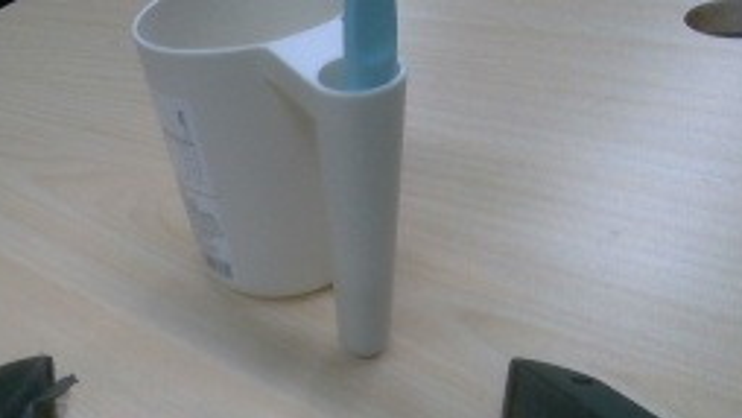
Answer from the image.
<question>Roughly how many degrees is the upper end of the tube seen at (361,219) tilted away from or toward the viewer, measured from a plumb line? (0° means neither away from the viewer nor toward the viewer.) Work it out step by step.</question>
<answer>Ends: upper (359,72); lower (363,355)
Axis, lower to upper (right, down, forward): (-0.02, -0.78, -0.63)
Up: (-0.03, -0.80, -0.59)
Result: 3° toward</answer>
